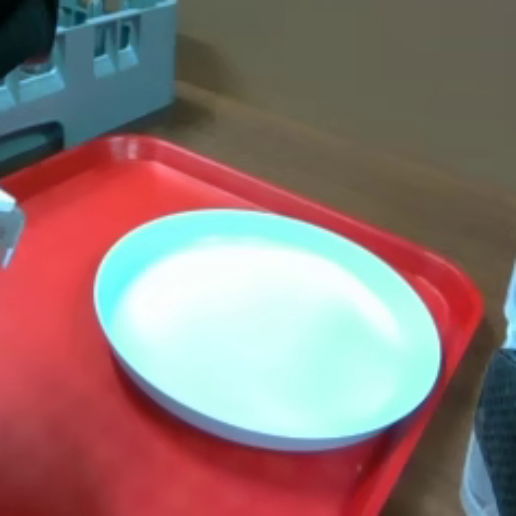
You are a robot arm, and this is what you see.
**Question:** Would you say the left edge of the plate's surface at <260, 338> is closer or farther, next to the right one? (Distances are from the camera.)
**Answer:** closer

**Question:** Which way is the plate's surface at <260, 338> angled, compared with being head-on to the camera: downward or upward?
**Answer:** up

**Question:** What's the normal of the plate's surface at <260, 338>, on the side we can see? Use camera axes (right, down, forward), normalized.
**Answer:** (0.16, -0.81, -0.57)

